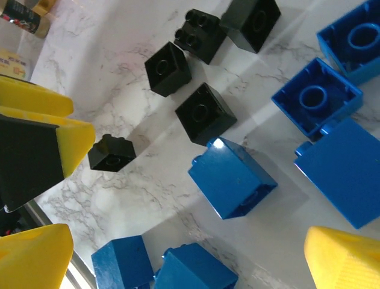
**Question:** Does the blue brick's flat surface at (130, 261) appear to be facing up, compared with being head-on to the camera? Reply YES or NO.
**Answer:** YES

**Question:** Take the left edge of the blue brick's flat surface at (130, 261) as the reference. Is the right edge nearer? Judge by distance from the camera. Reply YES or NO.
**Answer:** NO

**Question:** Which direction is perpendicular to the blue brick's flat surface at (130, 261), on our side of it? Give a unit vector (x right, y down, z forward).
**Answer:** (0.68, -0.63, -0.38)

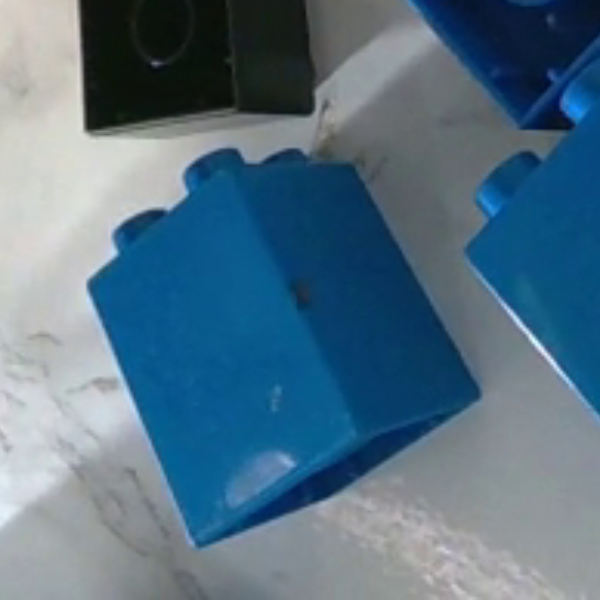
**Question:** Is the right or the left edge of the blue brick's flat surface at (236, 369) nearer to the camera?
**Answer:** right

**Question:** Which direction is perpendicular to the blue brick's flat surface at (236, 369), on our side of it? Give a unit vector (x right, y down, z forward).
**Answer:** (-0.57, 0.09, -0.81)

